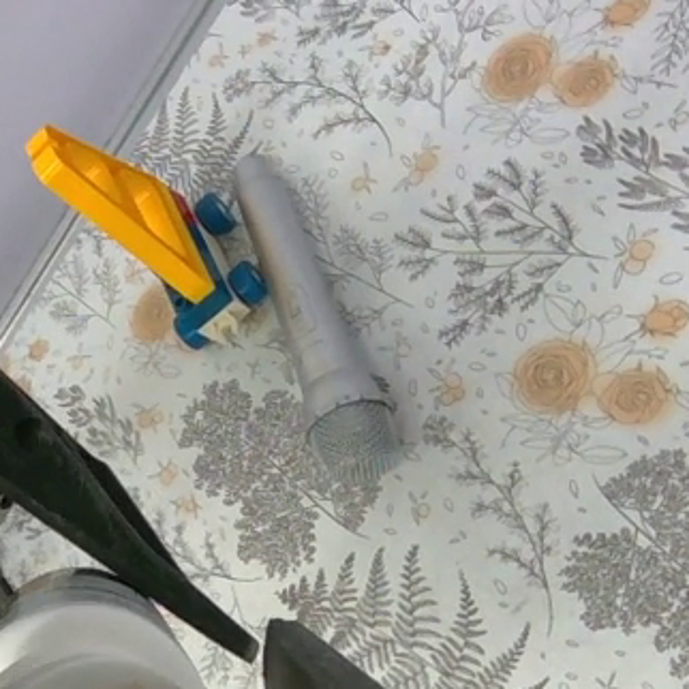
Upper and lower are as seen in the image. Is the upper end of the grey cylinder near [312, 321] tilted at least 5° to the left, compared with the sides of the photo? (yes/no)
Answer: Yes.
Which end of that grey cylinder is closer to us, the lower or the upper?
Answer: The lower end.
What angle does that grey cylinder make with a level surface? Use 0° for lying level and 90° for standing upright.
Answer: 5°.
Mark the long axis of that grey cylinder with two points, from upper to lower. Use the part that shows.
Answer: [247, 157] and [375, 480]
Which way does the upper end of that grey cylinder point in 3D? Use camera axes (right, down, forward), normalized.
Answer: x=-0.32, y=-0.75, z=0.59
